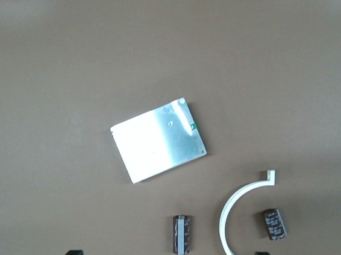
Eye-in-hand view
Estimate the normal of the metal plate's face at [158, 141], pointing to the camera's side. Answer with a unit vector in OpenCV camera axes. [-0.06, -0.07, -1.00]
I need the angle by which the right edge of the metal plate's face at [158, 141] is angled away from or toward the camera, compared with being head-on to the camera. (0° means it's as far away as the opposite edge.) Toward the camera by 6 degrees.
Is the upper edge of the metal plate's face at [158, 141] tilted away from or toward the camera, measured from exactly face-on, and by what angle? Away from the camera by 1 degree.
